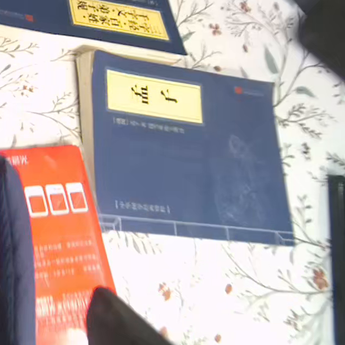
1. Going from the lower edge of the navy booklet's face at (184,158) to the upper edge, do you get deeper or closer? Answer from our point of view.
Deeper
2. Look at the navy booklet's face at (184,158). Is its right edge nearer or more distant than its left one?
More distant
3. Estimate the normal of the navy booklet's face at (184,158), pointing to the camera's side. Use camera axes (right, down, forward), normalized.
[0.73, -0.10, -0.67]
